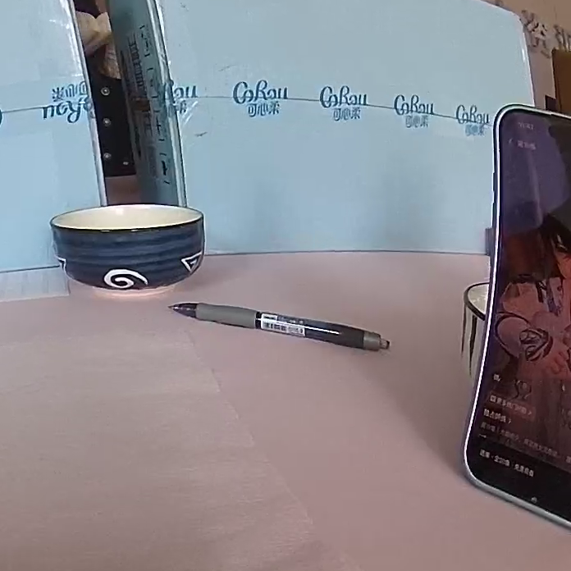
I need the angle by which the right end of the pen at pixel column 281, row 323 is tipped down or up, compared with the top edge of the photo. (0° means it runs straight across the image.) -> 10° down
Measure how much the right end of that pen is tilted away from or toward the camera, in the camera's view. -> 12° toward the camera
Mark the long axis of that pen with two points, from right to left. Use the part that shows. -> column 389, row 344 and column 170, row 306
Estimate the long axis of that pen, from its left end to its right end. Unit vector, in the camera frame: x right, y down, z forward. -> x=0.97, y=0.10, z=-0.21
